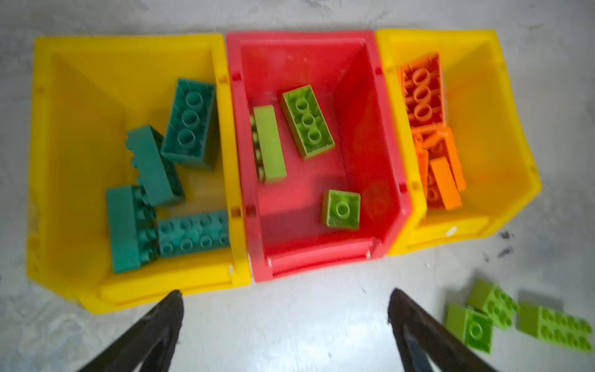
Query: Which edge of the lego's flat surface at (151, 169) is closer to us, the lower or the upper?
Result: Lower.
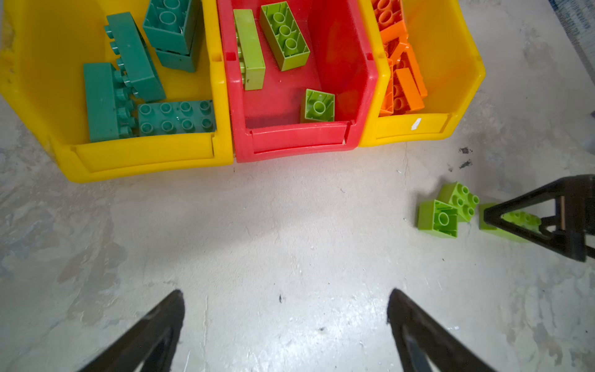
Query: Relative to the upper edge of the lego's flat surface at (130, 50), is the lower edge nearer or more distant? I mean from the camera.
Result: Nearer.
